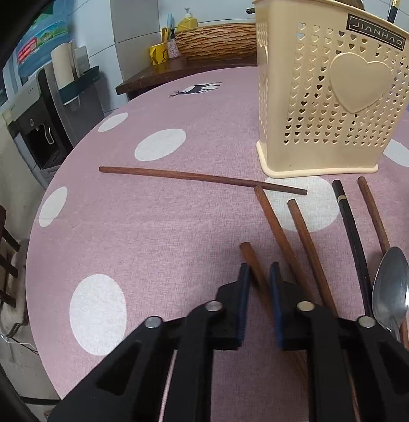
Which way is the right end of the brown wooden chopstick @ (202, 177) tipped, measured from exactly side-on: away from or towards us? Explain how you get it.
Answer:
Ends: right (307, 192); left (98, 169)
Axis, left to right (right, down, forward): (0.92, 0.15, -0.36)
Result: Towards.
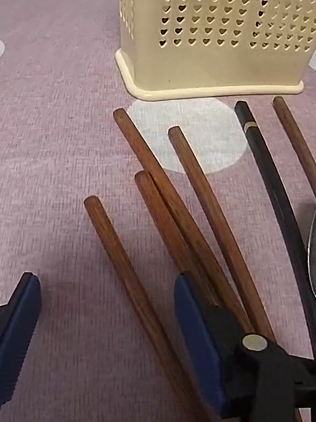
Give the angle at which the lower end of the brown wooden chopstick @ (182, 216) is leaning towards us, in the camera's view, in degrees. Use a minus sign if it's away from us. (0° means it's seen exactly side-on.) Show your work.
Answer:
Ends: lower (242, 324); upper (116, 109)
Axis, upper to lower (right, down, forward): (0.44, 0.78, -0.45)
Result: 28
